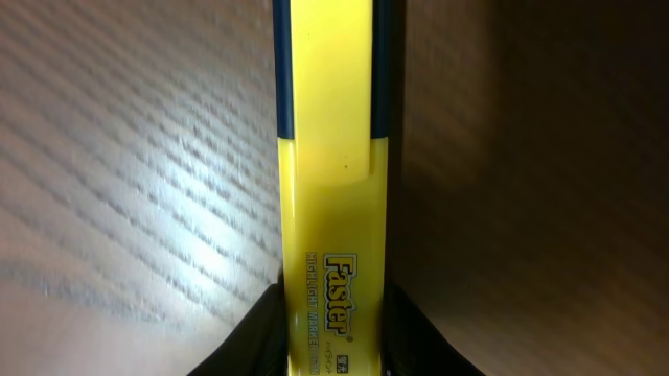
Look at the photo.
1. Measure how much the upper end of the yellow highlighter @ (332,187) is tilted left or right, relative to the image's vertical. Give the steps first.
Ends: upper (336,0); lower (329,375)
Result: right by 1 degree
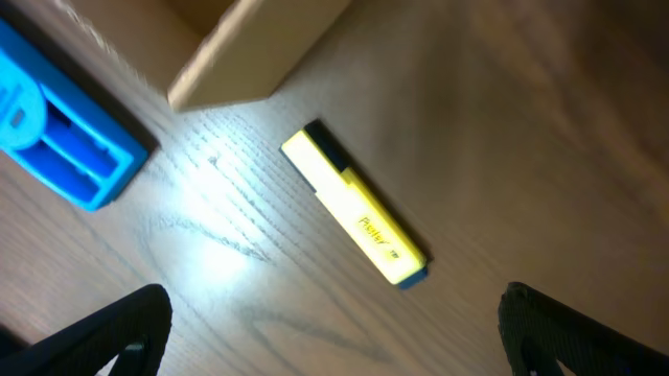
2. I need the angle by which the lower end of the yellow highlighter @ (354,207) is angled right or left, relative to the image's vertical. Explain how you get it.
Ends: lower (415,284); upper (296,133)
Result: right by 38 degrees
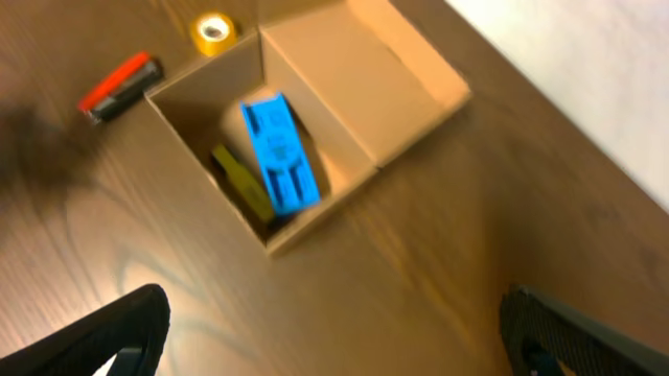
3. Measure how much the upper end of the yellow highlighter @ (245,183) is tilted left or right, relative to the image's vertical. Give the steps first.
Ends: upper (216,147); lower (273,218)
Result: left by 39 degrees
